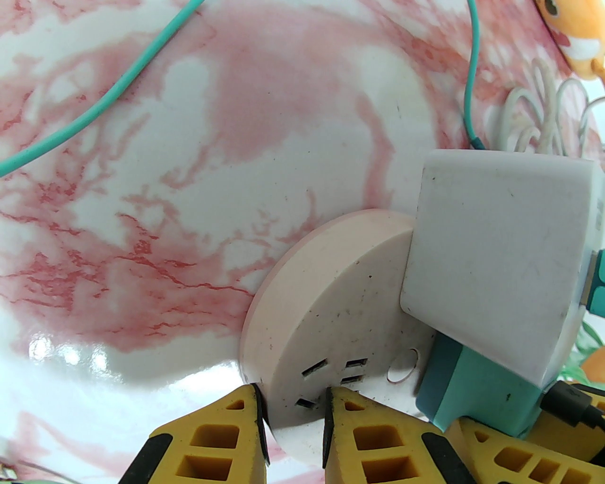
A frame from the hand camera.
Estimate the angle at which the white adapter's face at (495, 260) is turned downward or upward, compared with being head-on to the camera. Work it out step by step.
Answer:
Normal (right, down, forward): [-0.87, 0.04, -0.50]
Result: down by 5°
